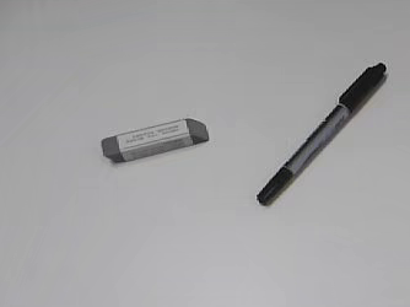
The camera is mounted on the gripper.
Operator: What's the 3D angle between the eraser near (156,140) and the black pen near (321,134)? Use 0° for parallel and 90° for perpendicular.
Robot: 36 degrees.
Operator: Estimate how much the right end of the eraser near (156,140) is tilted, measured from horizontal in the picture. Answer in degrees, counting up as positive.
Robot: 15
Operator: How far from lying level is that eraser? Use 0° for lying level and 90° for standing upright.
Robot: 0 degrees.
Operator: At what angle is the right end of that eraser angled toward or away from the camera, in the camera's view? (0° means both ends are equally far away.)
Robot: 5 degrees toward the camera.
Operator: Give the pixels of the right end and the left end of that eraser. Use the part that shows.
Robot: (205,127) and (103,154)
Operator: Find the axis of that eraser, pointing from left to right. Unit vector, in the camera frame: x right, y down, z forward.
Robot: x=0.95, y=-0.30, z=-0.03
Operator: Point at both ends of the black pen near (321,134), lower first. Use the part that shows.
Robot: (261,203) and (382,63)
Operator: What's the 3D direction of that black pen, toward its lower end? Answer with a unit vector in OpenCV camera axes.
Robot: x=-0.65, y=0.69, z=-0.33
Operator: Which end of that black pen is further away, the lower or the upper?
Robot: The upper end.
